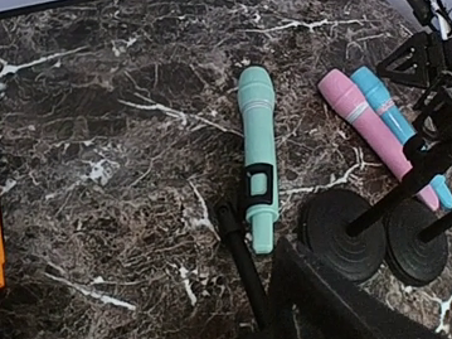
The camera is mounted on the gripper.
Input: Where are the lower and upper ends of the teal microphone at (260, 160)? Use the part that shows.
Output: (260, 254) and (254, 66)
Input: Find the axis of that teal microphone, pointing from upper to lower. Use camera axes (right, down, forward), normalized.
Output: [-0.02, 0.82, -0.58]
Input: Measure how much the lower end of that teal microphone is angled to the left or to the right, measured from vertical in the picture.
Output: 2° right.
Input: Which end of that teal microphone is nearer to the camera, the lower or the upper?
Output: Lower.
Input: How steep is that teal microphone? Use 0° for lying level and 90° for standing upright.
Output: 4°.
